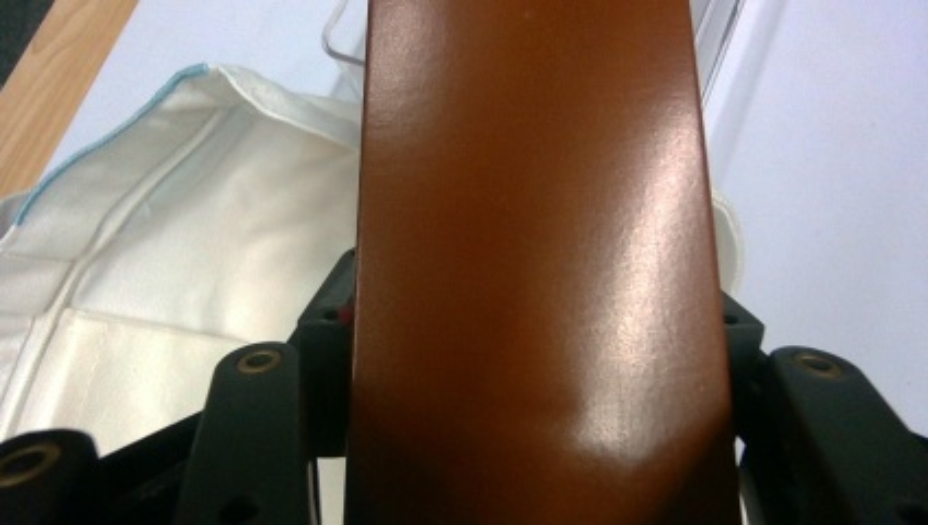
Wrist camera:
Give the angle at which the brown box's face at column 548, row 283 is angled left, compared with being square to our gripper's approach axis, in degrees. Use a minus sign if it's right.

1

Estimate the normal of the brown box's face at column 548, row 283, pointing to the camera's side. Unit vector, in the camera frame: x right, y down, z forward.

x=-0.01, y=-0.17, z=-0.98

